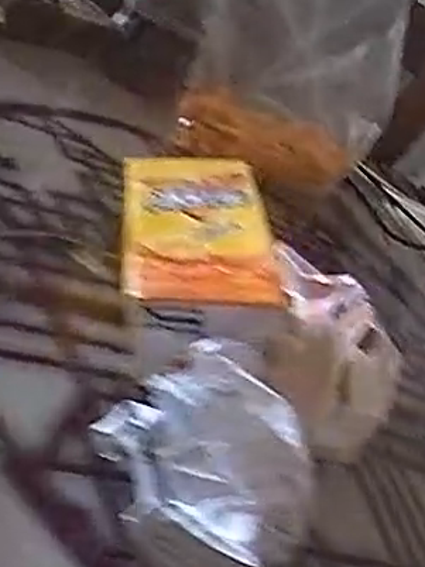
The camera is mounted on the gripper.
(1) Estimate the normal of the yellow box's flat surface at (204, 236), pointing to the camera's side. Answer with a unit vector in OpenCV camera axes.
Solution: (-0.02, -0.86, -0.51)
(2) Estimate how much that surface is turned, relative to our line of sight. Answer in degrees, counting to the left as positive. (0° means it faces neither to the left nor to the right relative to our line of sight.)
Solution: 5
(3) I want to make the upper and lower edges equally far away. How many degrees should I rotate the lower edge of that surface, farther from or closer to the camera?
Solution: Turn it 63° farther from the camera
